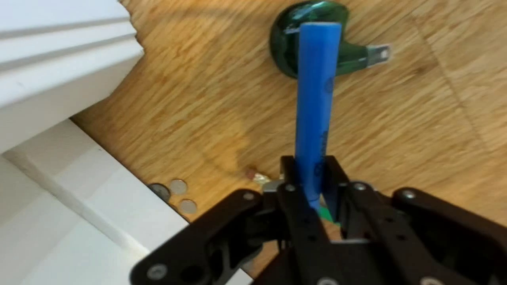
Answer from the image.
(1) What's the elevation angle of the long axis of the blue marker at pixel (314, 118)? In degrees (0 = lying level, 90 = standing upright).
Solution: 1 deg.
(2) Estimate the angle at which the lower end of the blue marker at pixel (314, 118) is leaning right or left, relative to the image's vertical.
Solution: 4 deg left.
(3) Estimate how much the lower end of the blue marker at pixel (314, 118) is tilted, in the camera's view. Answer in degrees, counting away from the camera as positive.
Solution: 24
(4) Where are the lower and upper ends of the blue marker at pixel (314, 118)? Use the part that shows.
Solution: (307, 209) and (320, 22)
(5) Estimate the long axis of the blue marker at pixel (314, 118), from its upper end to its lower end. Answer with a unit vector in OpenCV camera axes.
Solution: (0.03, 0.89, 0.45)
